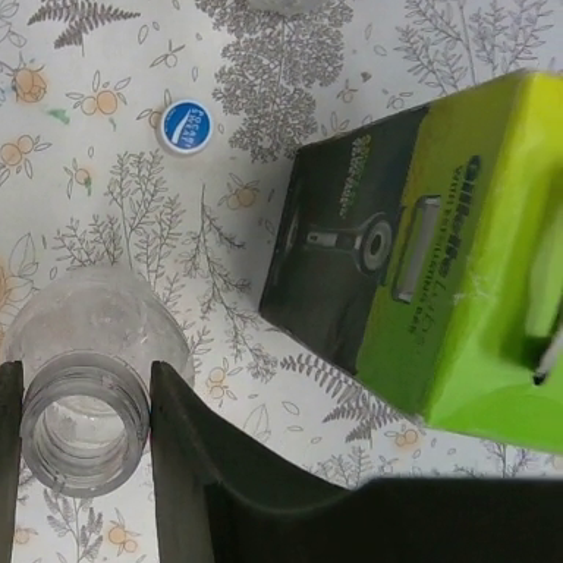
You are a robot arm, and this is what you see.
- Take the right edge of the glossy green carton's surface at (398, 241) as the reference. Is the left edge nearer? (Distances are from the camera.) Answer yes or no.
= no
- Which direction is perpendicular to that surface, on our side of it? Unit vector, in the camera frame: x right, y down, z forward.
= [-0.93, -0.21, -0.30]
